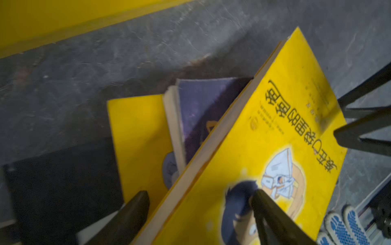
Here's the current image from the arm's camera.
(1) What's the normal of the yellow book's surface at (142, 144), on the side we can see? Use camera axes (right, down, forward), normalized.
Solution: (0.47, -0.10, -0.87)
